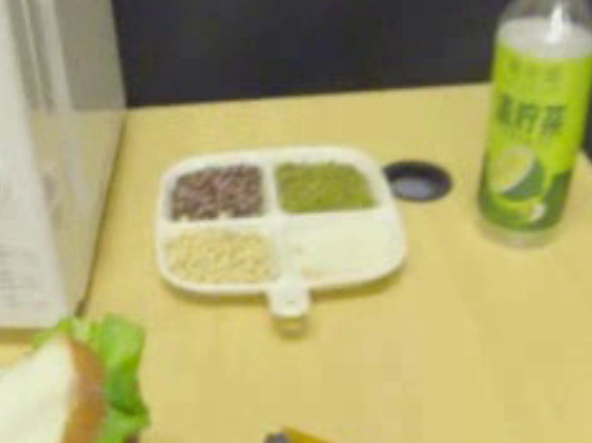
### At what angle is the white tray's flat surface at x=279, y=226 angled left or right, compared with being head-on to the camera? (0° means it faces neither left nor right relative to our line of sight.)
right by 6°

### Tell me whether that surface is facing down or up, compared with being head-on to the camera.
up

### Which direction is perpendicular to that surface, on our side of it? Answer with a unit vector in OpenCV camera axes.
(0.07, -0.80, -0.60)

